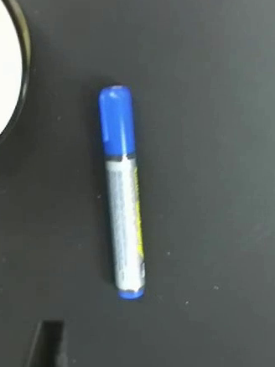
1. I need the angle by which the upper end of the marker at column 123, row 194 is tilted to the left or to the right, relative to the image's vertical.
5 degrees to the left
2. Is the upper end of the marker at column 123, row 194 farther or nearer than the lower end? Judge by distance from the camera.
Nearer
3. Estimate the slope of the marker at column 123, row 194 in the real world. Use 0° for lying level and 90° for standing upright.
1 degree
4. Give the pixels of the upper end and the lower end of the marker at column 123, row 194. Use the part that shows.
column 114, row 85 and column 131, row 299
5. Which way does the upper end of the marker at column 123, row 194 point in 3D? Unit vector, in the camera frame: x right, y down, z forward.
(-0.07, -0.95, -0.29)
